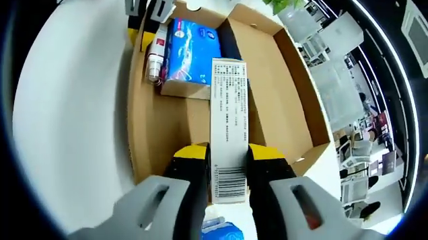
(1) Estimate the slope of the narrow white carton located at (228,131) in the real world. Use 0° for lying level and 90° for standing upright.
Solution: 17 degrees
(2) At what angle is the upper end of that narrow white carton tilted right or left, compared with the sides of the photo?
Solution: 1 degree right
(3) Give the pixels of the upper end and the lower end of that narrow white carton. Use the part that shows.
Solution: (229,58) and (227,203)
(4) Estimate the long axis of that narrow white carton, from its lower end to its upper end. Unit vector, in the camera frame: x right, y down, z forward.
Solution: (0.02, -1.00, -0.02)
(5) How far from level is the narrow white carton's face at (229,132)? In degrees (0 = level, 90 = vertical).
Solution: 31 degrees
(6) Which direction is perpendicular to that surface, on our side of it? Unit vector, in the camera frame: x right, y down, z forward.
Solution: (0.07, 0.03, -1.00)
